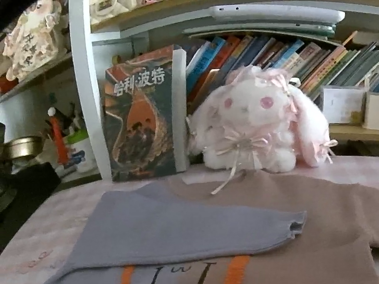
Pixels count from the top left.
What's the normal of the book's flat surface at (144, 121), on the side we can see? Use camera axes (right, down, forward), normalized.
x=-0.51, y=0.09, z=-0.85
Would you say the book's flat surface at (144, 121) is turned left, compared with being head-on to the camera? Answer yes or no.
Yes.
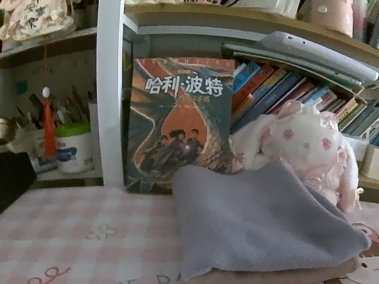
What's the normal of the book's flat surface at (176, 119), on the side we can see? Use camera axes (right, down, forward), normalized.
x=-0.21, y=-0.06, z=-0.98
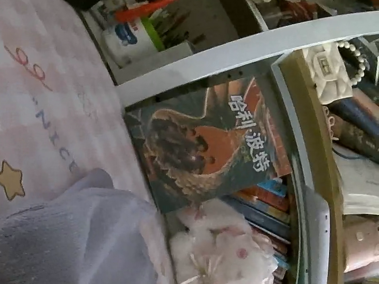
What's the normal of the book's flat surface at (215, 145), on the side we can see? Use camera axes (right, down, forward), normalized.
x=0.11, y=-0.23, z=-0.97
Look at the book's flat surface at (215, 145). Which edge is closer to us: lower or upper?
The lower edge.
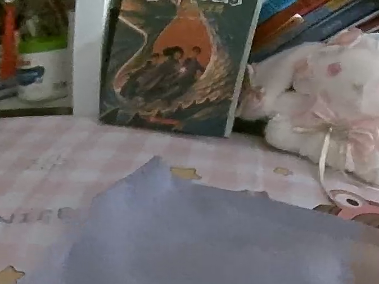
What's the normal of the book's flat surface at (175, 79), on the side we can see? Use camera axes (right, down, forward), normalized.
x=-0.37, y=0.04, z=-0.93
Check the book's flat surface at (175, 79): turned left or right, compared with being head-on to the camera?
Left.
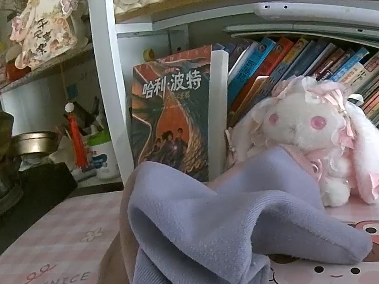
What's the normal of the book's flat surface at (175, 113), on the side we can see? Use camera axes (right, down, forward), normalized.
x=-0.65, y=0.04, z=-0.76
